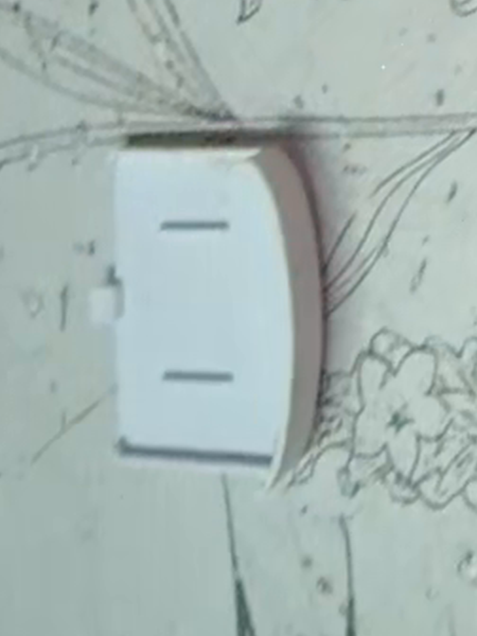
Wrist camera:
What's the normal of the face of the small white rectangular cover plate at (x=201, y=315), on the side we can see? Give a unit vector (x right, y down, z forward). x=-0.65, y=0.32, z=-0.69
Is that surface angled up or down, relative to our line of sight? down
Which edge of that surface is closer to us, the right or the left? right
